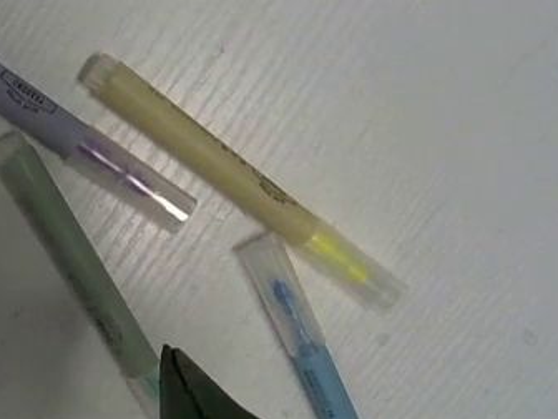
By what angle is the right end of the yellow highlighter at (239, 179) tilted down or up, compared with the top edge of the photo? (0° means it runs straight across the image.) Down by 37°
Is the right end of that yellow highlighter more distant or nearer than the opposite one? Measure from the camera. More distant
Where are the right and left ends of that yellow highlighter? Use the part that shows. (396, 301) and (86, 63)
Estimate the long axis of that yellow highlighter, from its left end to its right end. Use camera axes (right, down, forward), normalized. x=0.73, y=0.58, z=0.37
